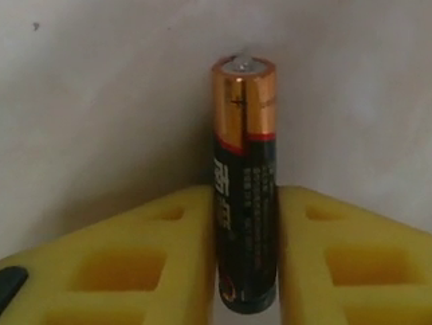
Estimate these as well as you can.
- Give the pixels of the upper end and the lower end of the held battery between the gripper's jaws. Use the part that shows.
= x=244, y=53 and x=247, y=313
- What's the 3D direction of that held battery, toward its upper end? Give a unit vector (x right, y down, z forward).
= x=-0.03, y=-0.87, z=-0.49
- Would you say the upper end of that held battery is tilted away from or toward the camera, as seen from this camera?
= Toward
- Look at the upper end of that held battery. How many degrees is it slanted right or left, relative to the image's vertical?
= Left by 1 deg
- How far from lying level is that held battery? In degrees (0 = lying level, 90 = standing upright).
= 1 deg
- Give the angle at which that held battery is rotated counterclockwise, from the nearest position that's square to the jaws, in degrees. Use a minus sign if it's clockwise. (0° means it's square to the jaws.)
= 0
